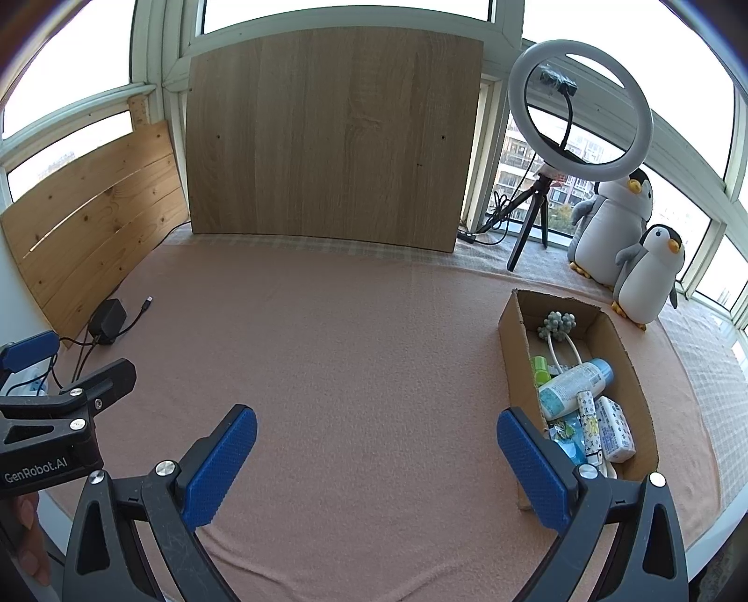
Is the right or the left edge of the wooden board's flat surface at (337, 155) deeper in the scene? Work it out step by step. Normal (right, down, forward): (-0.11, 0.50, -0.86)
Result: The left edge.
